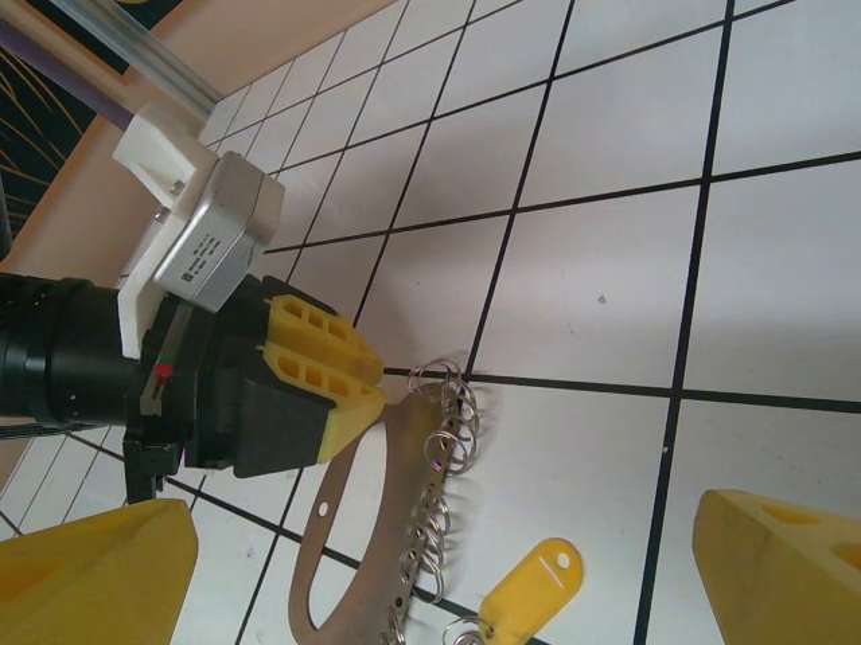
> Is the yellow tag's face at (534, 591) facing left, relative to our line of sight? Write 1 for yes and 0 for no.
1
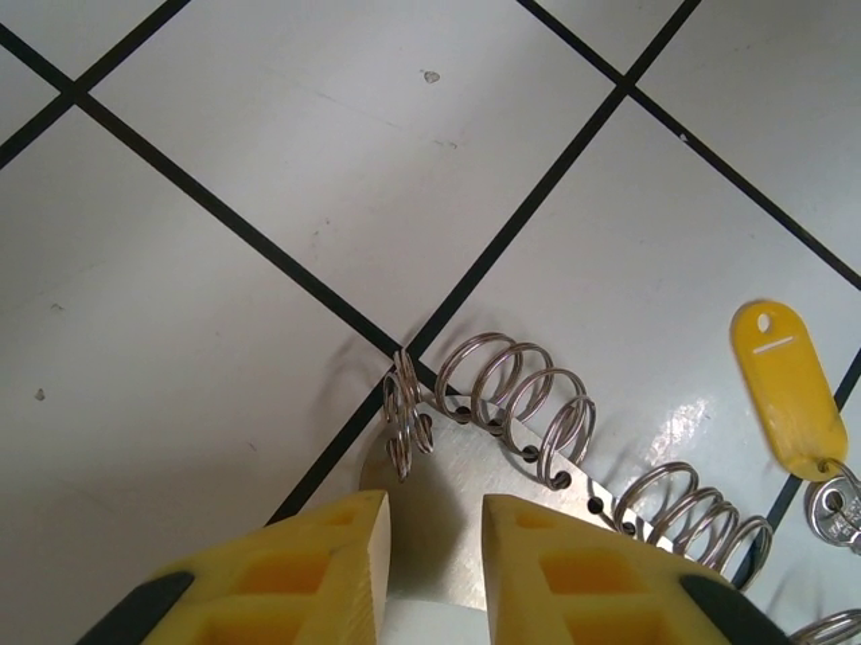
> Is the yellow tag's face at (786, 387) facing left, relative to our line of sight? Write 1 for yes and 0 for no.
0
